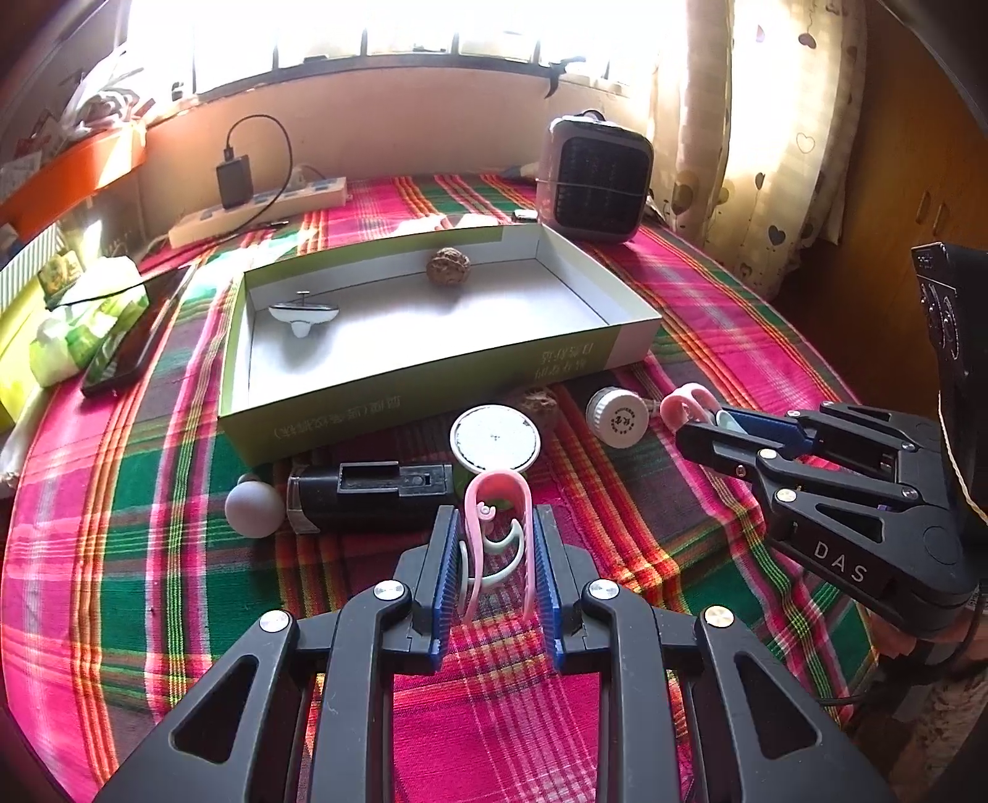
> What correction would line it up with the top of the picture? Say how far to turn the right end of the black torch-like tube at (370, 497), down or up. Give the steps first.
Ends: right (455, 491); left (286, 501)
Result: turn it down by 3 degrees
